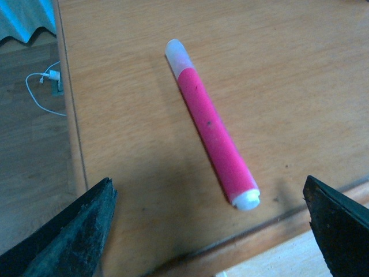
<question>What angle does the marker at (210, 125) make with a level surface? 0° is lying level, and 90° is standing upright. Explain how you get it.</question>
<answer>Ends: upper (169, 41); lower (250, 209)
Axis, lower to upper (right, down, forward): [-0.30, -0.78, 0.55]
Up: [-0.03, -0.56, -0.83]
Result: 1°</answer>
